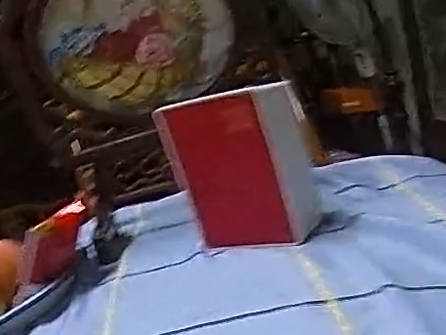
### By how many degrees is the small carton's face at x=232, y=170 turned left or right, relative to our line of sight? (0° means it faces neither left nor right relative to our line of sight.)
23 degrees left

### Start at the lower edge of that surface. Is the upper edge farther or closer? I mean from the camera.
Closer

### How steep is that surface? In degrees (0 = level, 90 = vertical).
90 degrees

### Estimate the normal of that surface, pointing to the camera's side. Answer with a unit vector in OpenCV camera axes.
x=-0.39, y=0.23, z=-0.89

